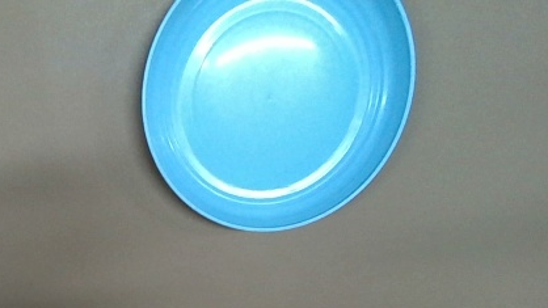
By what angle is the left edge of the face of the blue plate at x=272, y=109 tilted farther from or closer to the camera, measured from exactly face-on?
closer by 14 degrees
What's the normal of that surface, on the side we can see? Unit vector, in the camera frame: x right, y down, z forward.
(0.24, 0.10, -0.97)
